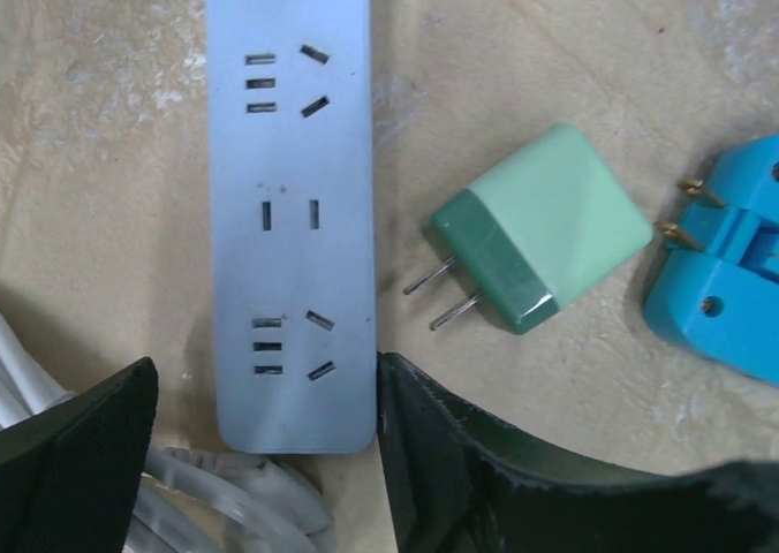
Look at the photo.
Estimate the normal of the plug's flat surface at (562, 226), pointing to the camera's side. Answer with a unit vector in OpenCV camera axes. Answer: (0.14, 0.01, -0.99)
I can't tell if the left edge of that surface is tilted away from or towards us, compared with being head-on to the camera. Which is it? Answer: towards
